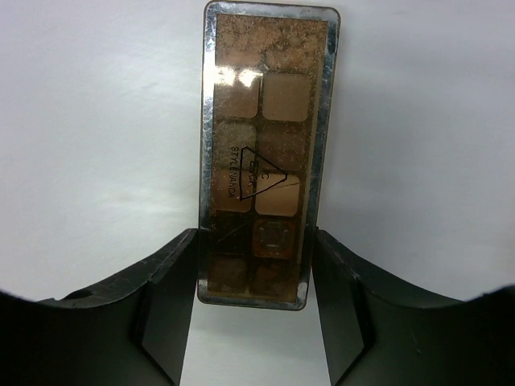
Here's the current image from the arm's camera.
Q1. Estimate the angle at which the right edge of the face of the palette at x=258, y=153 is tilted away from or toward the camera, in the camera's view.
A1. toward by 1 degree

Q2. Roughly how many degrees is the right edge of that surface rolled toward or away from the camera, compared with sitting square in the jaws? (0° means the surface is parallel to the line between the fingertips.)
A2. toward by 1 degree

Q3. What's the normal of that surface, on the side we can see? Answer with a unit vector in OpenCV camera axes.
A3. x=-0.03, y=0.24, z=-0.97

